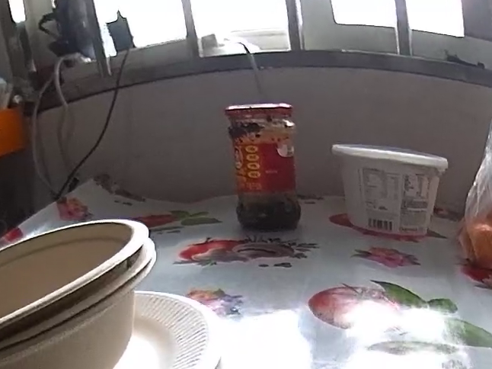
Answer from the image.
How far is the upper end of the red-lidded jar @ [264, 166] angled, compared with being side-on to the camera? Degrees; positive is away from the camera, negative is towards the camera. -8
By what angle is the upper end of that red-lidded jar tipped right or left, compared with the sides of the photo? 5° left
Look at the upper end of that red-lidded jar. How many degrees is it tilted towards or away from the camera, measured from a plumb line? 1° towards the camera
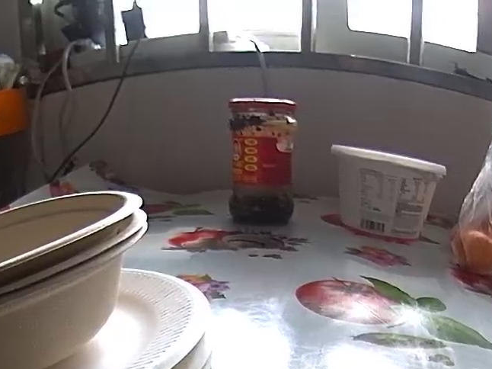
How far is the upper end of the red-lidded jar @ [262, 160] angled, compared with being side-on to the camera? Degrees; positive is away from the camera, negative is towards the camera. -7
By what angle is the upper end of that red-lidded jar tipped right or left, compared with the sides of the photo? 1° right
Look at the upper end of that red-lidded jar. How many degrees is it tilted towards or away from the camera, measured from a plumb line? 1° towards the camera
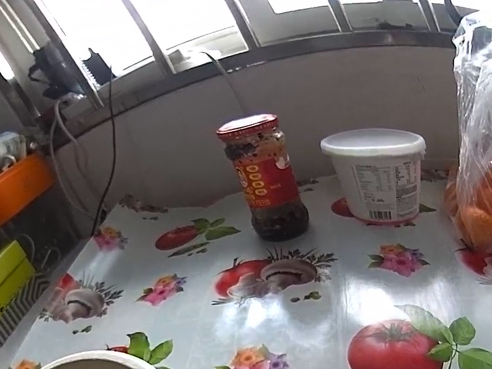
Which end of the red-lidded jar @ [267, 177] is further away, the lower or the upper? the lower end
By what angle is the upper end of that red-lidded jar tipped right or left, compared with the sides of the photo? 19° left
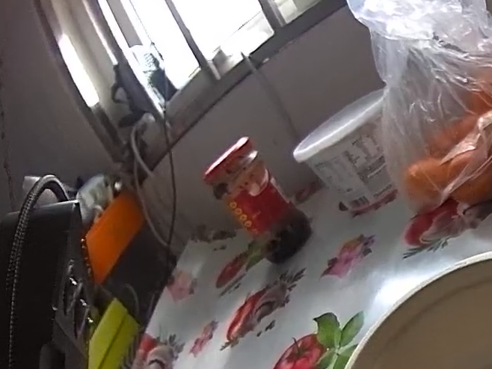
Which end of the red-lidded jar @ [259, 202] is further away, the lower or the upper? the lower end
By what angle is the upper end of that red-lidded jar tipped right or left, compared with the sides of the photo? 35° left
